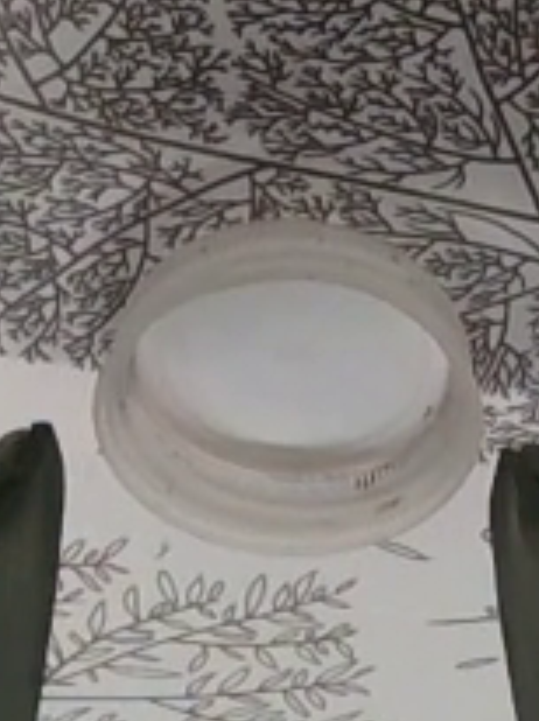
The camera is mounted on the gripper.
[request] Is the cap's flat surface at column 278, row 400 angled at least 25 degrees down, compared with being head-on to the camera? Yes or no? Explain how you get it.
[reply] Normal (right, down, forward): [-0.05, 0.66, -0.75]
Result: Yes
